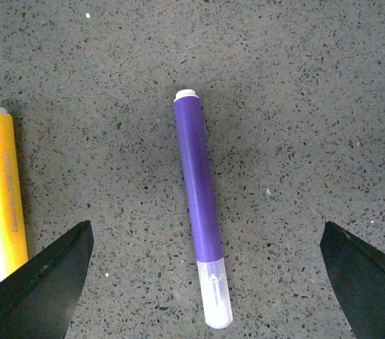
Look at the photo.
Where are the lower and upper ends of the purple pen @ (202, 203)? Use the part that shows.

(221, 328) and (184, 89)

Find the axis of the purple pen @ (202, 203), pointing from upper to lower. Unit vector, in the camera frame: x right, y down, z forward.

[0.15, 0.99, -0.08]

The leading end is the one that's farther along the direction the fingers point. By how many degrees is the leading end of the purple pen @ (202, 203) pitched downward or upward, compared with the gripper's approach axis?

Up by 56 degrees

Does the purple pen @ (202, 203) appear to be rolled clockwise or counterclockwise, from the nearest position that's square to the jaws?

CCW

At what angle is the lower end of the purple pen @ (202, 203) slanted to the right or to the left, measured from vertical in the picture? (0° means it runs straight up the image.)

Right by 9 degrees

